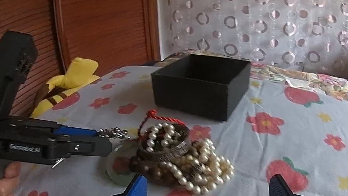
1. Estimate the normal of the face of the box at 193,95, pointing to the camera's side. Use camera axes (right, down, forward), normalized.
(-0.54, 0.44, -0.72)
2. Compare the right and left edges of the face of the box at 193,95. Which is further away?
The left edge
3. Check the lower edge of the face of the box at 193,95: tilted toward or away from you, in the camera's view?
Away from me
